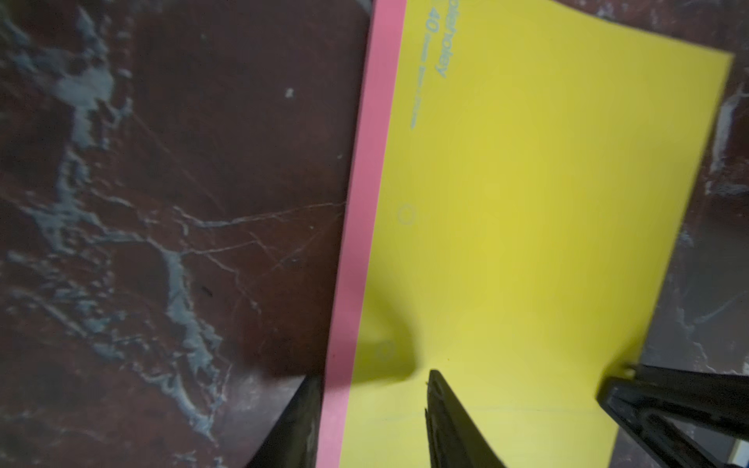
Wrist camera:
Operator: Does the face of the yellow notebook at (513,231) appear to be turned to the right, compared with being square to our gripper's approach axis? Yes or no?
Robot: Yes
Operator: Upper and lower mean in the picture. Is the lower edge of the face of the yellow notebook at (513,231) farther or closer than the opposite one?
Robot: Farther
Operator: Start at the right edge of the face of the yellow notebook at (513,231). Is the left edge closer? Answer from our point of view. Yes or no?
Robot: Yes
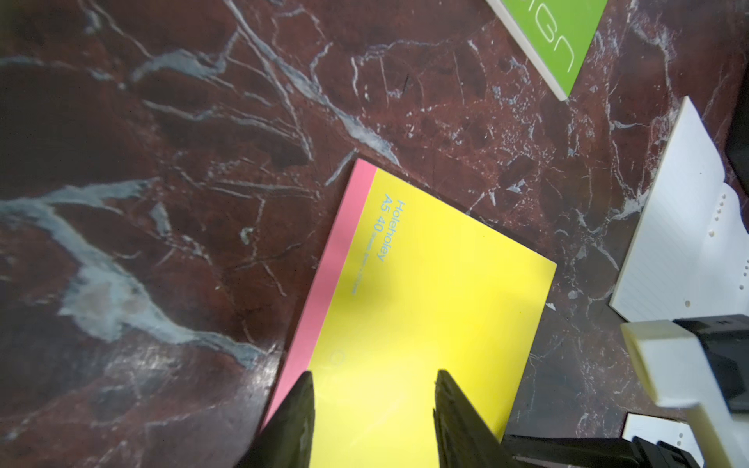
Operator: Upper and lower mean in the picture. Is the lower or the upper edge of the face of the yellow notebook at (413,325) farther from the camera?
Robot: The lower edge
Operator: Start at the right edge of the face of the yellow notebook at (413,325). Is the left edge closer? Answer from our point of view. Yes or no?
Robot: Yes
